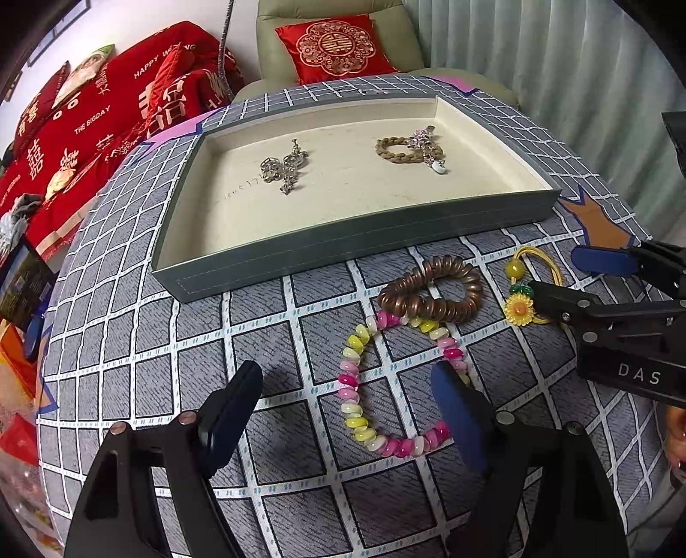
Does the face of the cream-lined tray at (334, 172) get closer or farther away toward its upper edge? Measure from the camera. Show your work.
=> Normal (right, down, forward): x=-0.06, y=-0.56, z=-0.82
Result: farther away
